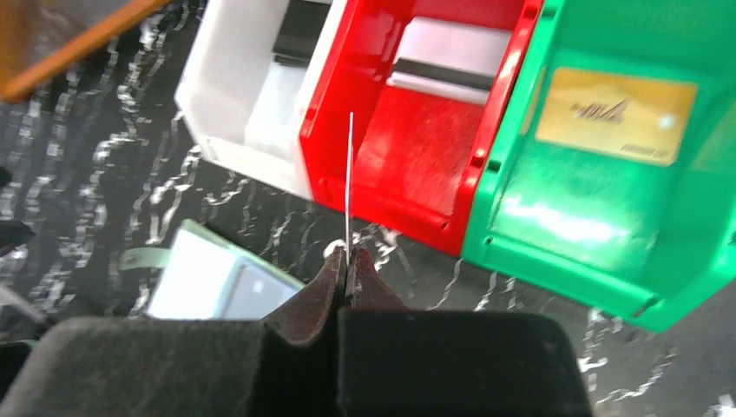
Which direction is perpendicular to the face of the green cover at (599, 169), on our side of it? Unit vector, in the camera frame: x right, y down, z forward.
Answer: (-0.36, -0.08, -0.93)
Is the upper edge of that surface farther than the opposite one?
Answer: yes
